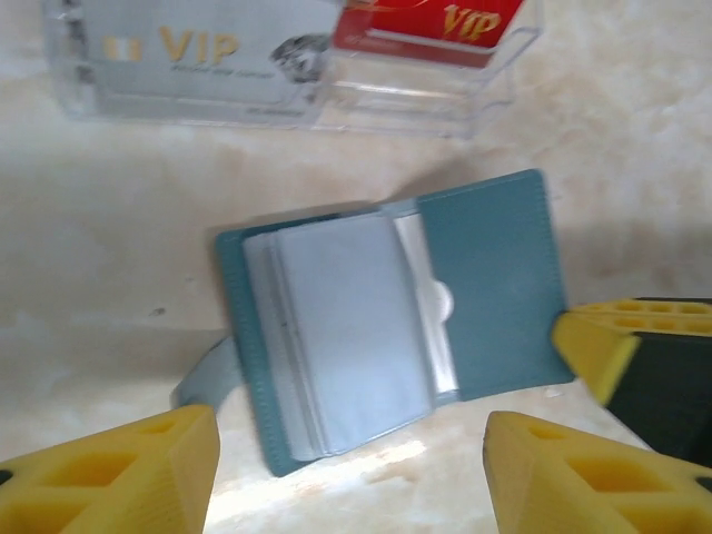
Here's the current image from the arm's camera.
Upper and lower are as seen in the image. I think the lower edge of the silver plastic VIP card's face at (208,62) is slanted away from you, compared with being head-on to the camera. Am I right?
yes
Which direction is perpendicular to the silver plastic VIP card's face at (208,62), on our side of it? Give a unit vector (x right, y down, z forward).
[0.31, 0.82, -0.47]
